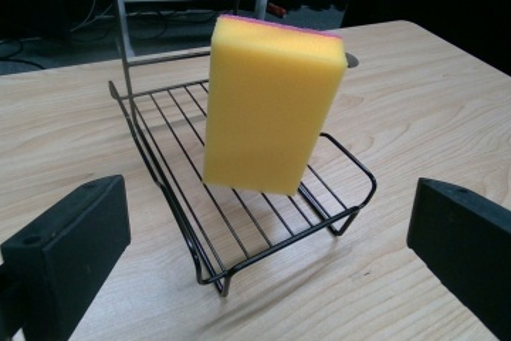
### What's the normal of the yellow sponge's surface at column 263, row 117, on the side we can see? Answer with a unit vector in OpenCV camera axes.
x=0.00, y=0.72, z=-0.70

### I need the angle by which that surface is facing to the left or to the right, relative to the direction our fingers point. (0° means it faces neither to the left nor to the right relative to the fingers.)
3° to the left

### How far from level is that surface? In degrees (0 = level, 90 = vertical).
88°

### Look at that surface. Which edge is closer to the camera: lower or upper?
the upper edge

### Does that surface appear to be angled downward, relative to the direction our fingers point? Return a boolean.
true

